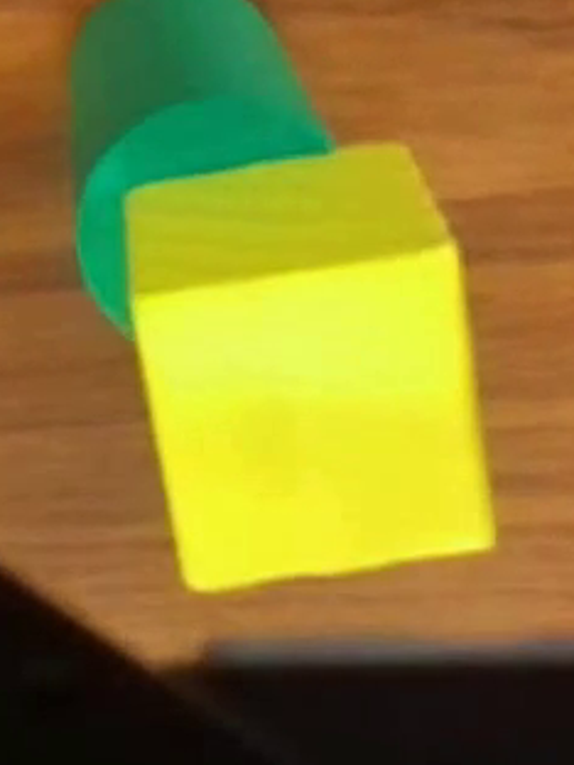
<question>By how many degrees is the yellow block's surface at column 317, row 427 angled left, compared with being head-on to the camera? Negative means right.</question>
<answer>-8</answer>
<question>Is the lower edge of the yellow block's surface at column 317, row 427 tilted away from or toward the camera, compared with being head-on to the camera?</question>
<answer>away from the camera</answer>
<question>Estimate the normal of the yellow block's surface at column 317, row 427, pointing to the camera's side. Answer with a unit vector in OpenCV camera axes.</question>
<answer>[0.12, 0.42, -0.90]</answer>
